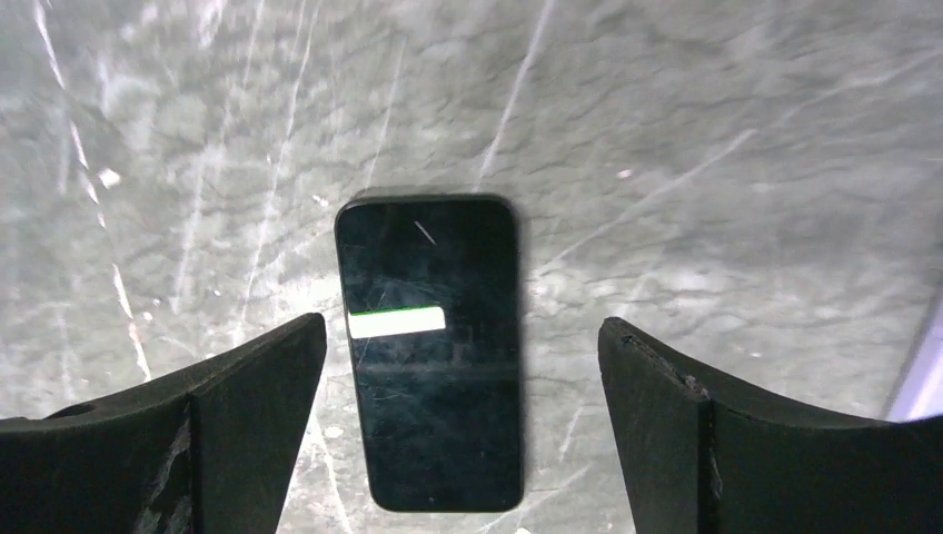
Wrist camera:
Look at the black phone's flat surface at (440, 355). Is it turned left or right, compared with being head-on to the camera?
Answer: left
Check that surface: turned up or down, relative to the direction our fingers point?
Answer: up
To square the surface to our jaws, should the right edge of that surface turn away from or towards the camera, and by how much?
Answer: turn it 4 degrees away from the camera
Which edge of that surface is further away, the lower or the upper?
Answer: lower
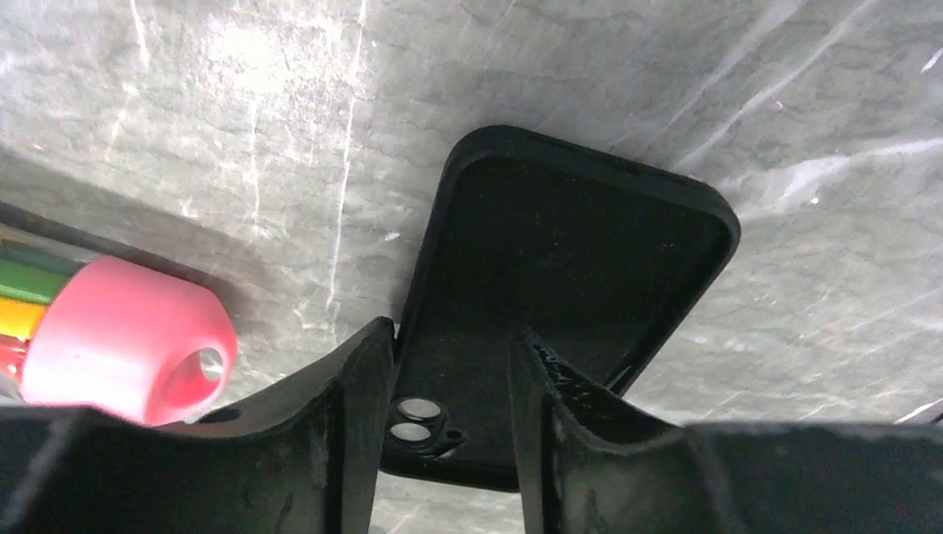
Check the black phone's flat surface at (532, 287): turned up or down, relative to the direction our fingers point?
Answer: up
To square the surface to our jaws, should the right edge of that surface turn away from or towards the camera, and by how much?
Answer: turn it 3 degrees away from the camera
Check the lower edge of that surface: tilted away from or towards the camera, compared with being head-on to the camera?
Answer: away
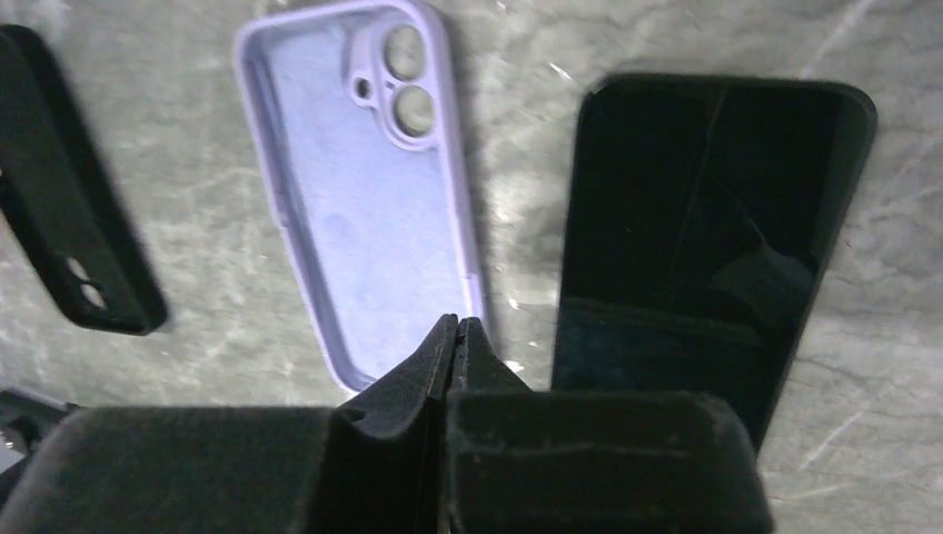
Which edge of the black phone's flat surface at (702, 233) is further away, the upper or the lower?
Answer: lower
